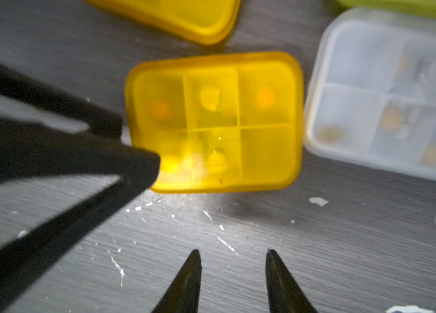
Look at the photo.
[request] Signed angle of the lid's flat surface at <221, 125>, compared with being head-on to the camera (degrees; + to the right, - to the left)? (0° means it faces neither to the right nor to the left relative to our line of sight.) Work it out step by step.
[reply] Normal (right, down, forward): (-0.17, 0.18, -0.97)
Result: -9
